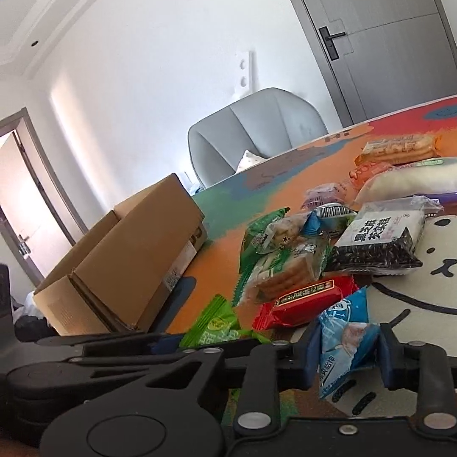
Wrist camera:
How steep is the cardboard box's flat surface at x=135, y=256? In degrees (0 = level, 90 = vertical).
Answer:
85°
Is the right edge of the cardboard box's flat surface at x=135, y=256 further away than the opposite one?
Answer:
yep
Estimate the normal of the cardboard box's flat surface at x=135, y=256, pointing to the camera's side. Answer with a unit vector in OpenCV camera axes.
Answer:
(0.74, -0.33, -0.59)
